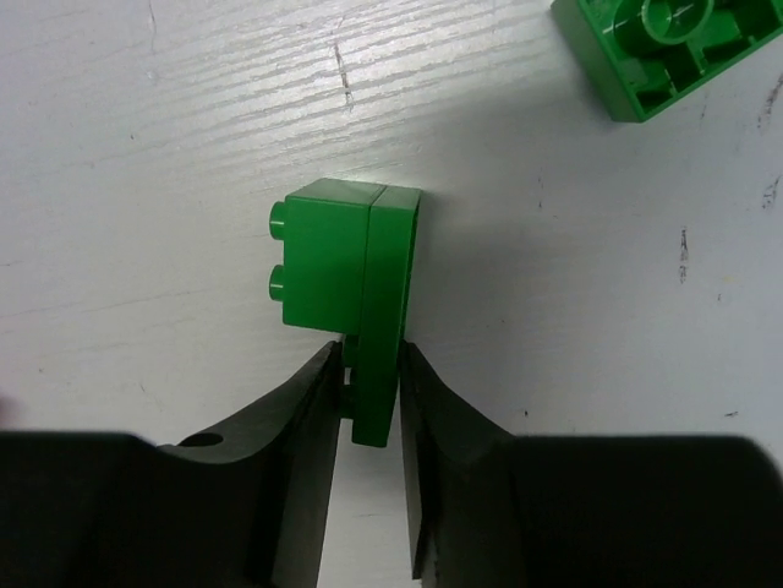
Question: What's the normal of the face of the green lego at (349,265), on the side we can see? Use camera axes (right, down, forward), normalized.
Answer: (-0.06, 0.39, -0.92)

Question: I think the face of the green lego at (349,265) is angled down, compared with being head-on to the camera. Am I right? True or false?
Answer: true

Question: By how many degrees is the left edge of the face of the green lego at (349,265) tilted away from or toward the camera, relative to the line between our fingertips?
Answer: away from the camera by 3°

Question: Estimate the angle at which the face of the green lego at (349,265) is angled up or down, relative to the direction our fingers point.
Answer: up by 27°

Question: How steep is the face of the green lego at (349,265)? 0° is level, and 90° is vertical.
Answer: 4°

